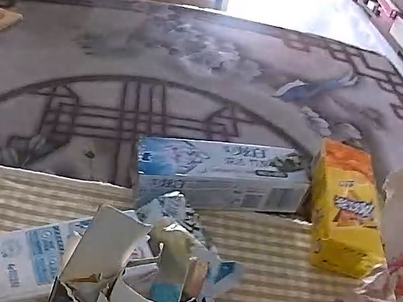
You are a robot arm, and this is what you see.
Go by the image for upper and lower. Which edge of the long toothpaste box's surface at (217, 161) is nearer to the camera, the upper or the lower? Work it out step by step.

Normal (right, down, forward): [0.22, -0.74, -0.63]
Result: lower

